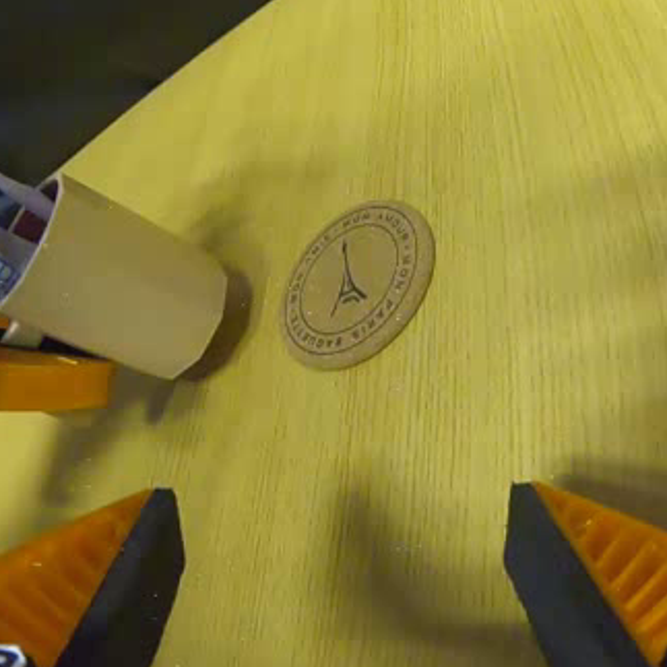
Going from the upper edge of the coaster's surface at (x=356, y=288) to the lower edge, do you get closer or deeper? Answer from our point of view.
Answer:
Closer.
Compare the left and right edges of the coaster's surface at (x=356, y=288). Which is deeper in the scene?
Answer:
Left.
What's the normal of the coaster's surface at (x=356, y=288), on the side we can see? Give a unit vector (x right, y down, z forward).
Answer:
(-0.66, -0.38, -0.64)
